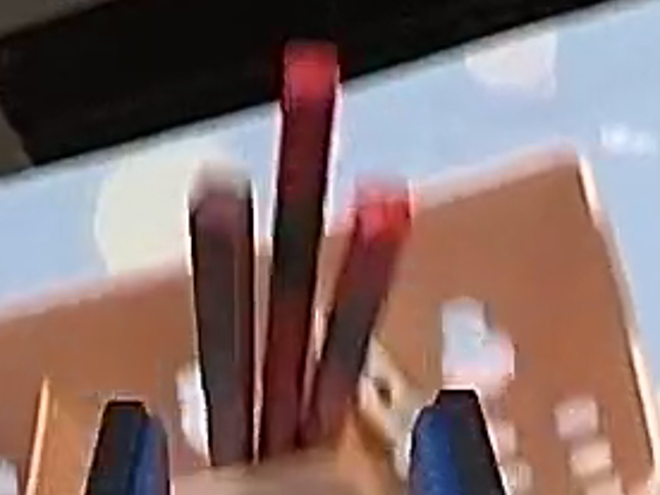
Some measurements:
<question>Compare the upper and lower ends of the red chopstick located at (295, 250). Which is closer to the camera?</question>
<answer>upper</answer>
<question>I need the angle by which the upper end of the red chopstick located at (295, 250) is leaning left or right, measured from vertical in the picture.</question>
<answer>right by 5 deg</answer>
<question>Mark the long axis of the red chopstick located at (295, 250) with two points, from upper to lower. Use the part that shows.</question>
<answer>(314, 43) and (276, 456)</answer>
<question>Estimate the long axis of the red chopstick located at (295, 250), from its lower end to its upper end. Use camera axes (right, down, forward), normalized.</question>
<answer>[0.08, -0.74, -0.67]</answer>
